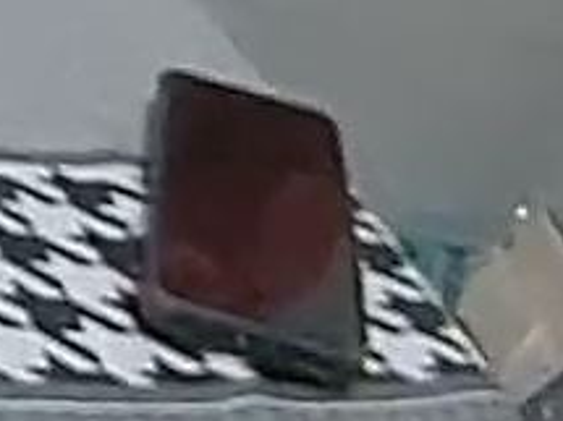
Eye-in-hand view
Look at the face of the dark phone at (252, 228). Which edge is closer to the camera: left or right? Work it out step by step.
Normal (right, down, forward): [0.34, -0.82, -0.45]
Result: left
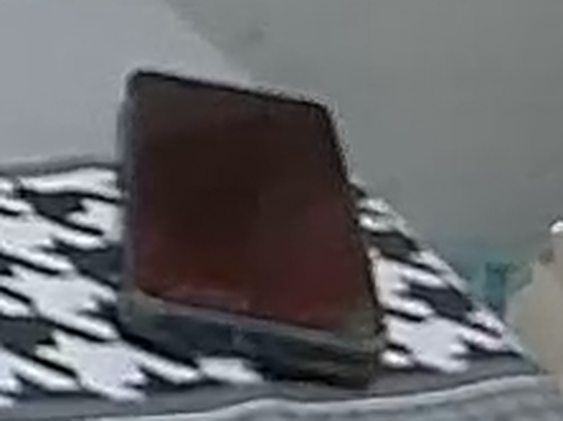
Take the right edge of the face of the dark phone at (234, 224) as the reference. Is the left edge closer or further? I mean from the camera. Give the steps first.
Normal (right, down, forward): [0.23, -0.87, -0.43]
Result: closer
